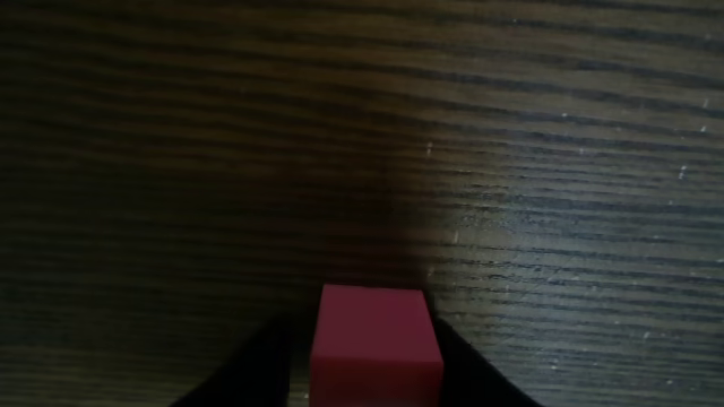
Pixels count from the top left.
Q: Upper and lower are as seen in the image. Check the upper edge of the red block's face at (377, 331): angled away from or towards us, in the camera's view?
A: away
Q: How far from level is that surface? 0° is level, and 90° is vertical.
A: 87 deg
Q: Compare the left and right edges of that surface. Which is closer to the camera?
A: left
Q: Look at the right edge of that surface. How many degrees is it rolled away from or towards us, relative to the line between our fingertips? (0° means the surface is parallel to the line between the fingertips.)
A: away by 3 deg
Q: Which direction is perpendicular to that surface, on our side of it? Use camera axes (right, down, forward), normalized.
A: (0.08, -0.94, -0.33)
